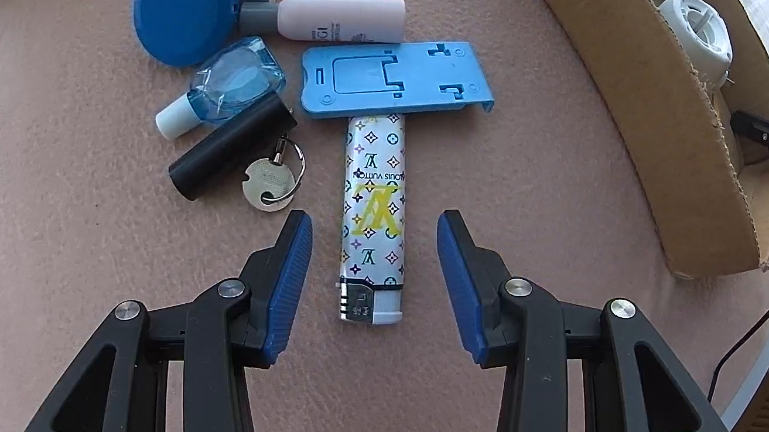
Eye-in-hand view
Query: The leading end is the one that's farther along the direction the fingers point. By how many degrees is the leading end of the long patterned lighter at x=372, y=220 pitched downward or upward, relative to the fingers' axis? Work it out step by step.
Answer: Ends: upper x=371, y=115; lower x=372, y=324
Axis, lower to upper (right, down, forward): [-0.01, -1.00, 0.09]
Fingers: [-0.04, -0.49, 0.87]
Result: 55 deg up
